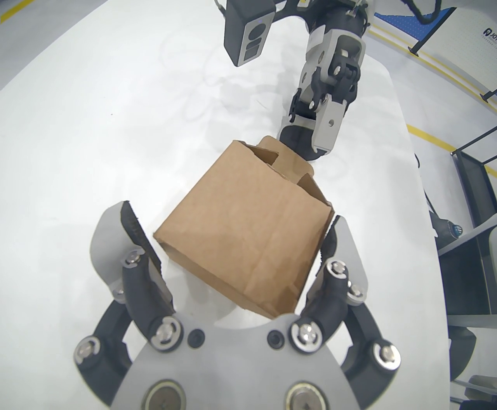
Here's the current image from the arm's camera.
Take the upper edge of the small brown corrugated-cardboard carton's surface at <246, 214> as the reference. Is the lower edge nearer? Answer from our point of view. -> Yes.
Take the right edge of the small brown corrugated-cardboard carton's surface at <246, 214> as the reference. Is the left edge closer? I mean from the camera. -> Yes.
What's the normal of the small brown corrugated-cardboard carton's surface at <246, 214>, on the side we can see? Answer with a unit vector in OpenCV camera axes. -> (0.27, -0.35, -0.90)
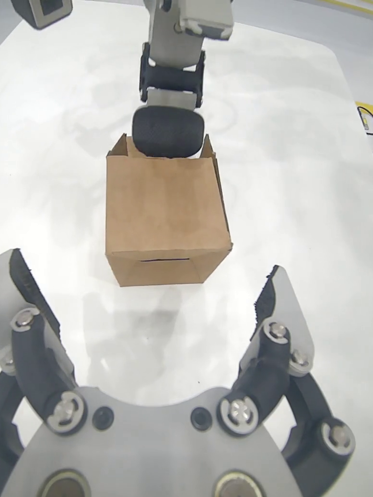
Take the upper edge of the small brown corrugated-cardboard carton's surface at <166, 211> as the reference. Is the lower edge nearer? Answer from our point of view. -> Yes.
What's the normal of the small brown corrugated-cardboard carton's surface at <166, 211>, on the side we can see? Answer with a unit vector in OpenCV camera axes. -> (0.19, -0.38, -0.91)
